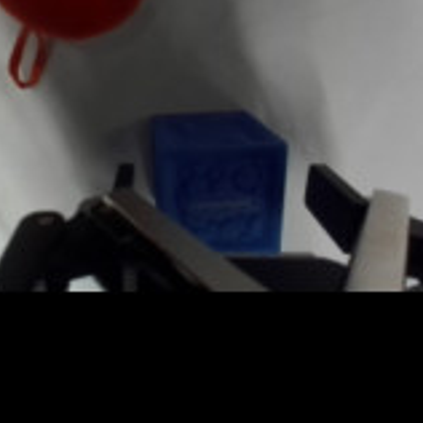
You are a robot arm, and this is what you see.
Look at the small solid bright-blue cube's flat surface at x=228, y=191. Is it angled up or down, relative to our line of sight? down
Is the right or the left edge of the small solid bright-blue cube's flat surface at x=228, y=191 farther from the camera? right
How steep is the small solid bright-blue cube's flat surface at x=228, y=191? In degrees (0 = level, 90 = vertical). 5°
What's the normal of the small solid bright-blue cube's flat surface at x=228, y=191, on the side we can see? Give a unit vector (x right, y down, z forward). (0.18, 0.45, -0.87)
